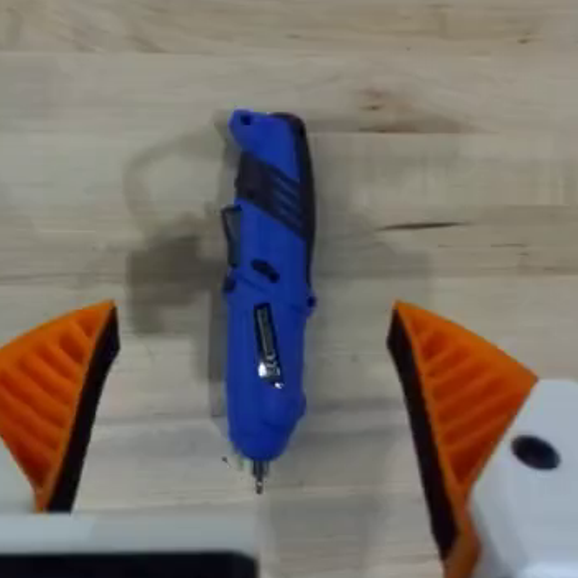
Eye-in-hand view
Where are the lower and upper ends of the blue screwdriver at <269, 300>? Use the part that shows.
<262, 493> and <275, 111>
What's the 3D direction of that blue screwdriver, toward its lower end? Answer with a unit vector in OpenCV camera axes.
(-0.04, 1.00, 0.09)
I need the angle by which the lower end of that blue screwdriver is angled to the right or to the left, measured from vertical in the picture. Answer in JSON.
{"direction": "left", "degrees": 2}
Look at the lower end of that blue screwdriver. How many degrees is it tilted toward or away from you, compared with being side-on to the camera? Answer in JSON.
{"direction": "away", "degrees": 7}
